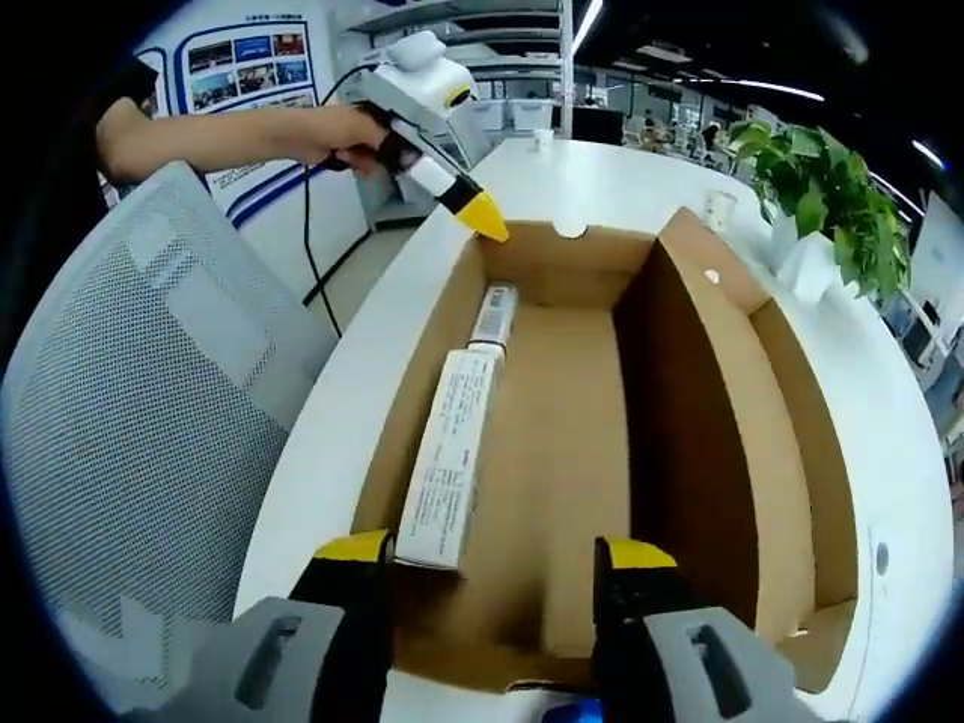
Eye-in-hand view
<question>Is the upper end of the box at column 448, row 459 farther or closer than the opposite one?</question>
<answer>Farther.</answer>
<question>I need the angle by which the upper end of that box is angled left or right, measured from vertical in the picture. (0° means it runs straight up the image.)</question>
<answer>Right by 10 degrees.</answer>
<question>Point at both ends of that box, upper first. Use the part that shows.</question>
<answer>column 469, row 350 and column 429, row 568</answer>
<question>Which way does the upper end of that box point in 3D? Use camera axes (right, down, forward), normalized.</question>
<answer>[0.12, -0.75, 0.65]</answer>
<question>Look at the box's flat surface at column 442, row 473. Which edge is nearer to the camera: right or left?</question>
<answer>The right edge.</answer>
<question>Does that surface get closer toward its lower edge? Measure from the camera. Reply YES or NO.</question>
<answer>YES</answer>
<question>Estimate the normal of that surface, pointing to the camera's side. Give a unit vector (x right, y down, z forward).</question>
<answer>[-0.08, -0.67, -0.74]</answer>
